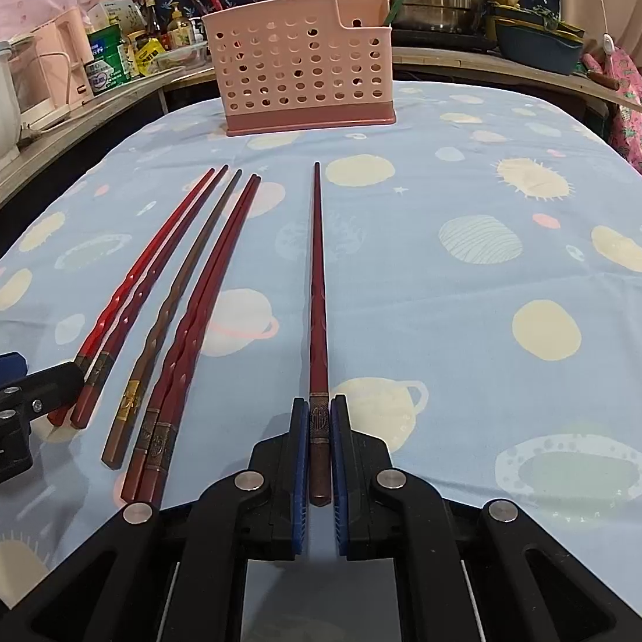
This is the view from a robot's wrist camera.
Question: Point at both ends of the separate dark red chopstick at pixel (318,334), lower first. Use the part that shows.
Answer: (321,506) and (316,162)

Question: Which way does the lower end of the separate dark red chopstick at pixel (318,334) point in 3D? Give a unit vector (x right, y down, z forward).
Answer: [0.02, 0.72, -0.70]

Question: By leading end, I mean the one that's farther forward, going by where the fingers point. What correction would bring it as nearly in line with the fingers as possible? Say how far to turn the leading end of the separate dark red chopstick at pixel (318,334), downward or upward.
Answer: turn it 31° downward

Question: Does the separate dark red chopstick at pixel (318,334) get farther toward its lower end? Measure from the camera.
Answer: nope

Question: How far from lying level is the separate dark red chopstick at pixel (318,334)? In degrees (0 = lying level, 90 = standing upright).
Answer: 3°

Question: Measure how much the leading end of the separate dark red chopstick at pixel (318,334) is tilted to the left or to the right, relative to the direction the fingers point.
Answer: 1° to the left

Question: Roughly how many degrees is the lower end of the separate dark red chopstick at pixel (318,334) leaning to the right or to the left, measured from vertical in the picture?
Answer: 1° to the right

